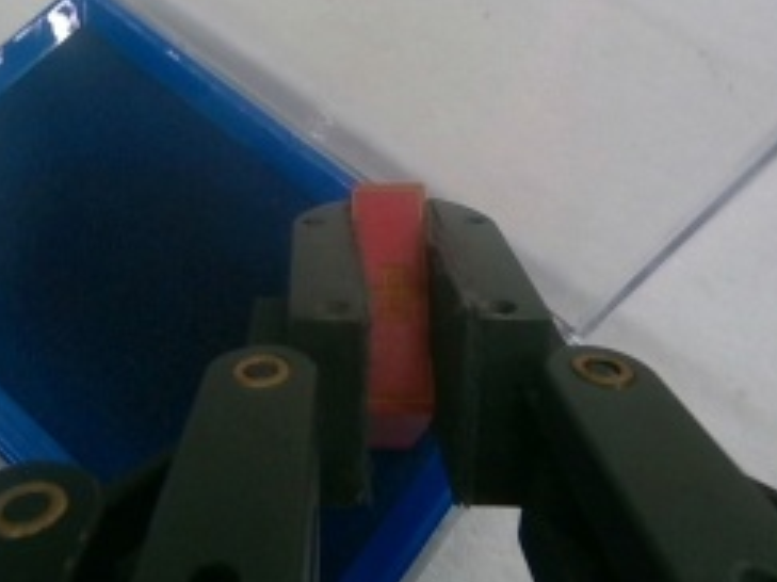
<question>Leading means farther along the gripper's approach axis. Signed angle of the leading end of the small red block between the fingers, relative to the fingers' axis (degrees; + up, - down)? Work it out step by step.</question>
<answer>Ends: upper column 388, row 182; lower column 407, row 446
Axis, lower to upper (right, down, forward): (-0.06, -0.91, 0.40)
Fingers: (-0.09, -0.40, 0.91)
Result: 43</answer>
